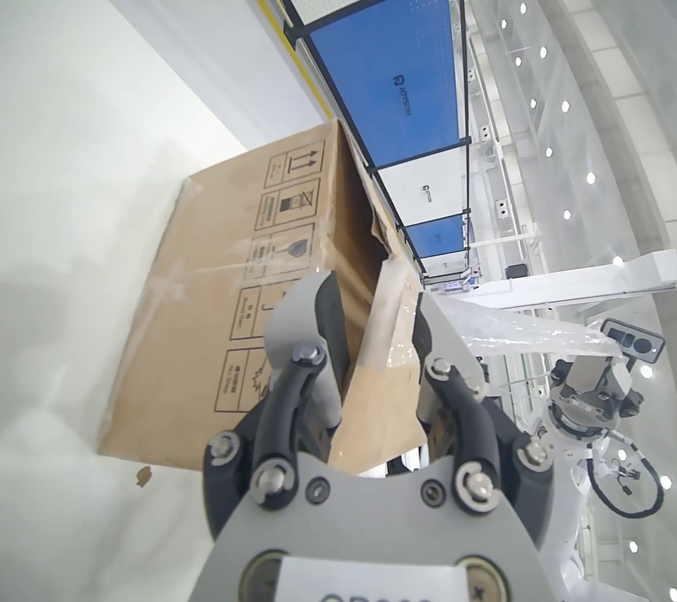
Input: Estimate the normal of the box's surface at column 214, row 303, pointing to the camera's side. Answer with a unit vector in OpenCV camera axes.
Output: x=-0.44, y=-0.39, z=-0.81
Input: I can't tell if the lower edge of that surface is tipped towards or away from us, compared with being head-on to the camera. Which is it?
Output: Towards.
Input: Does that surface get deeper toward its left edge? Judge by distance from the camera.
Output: Yes.
